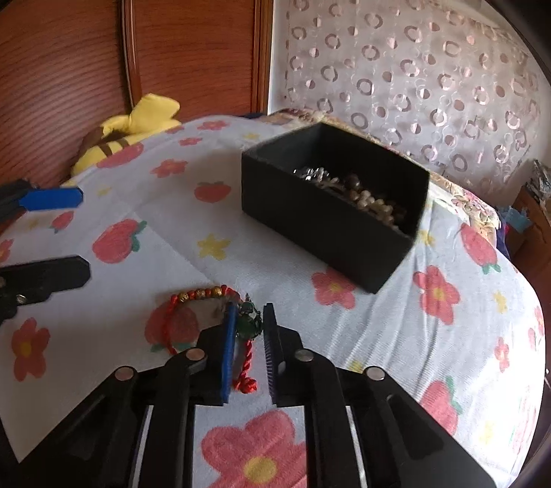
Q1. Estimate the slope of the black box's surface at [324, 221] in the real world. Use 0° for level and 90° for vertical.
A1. 89 degrees

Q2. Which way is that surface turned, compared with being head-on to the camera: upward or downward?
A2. downward

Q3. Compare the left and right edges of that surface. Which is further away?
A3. the left edge

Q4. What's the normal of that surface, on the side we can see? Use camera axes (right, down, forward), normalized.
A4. [-0.61, 0.56, -0.57]

